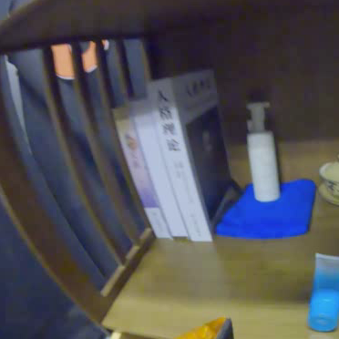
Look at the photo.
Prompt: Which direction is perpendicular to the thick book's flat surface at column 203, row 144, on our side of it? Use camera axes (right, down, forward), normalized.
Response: [0.87, -0.07, -0.49]

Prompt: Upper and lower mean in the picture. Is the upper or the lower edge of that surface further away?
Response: upper

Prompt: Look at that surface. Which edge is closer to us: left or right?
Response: left

